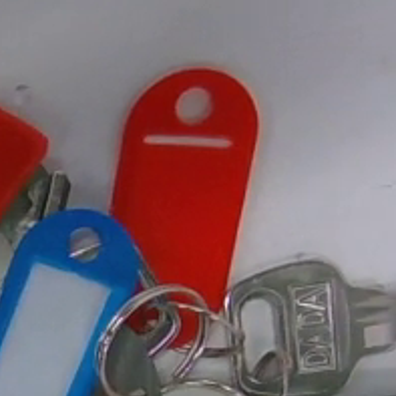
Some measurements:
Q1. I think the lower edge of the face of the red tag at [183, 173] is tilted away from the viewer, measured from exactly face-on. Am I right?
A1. nope

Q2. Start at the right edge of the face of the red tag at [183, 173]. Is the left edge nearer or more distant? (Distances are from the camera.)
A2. nearer

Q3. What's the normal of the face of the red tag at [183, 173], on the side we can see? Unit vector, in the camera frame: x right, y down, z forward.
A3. [0.25, -0.16, -0.96]

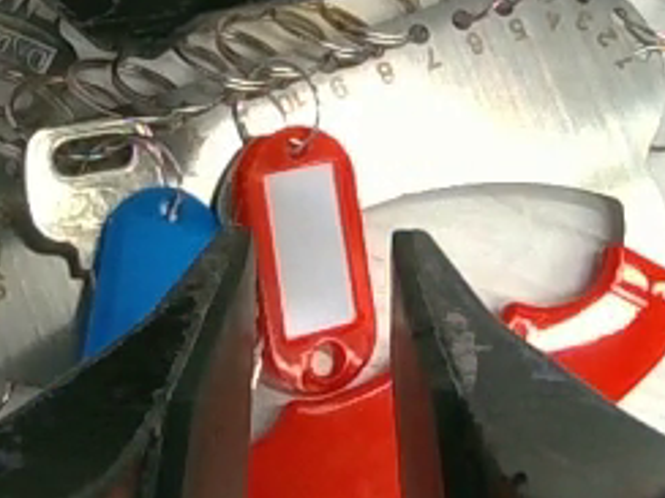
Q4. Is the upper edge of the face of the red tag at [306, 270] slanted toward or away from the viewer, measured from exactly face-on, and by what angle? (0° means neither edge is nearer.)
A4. 0 degrees

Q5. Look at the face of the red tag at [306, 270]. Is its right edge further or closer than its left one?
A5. further

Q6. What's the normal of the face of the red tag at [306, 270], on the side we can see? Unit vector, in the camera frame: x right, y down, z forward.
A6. [0.28, -0.03, -0.96]

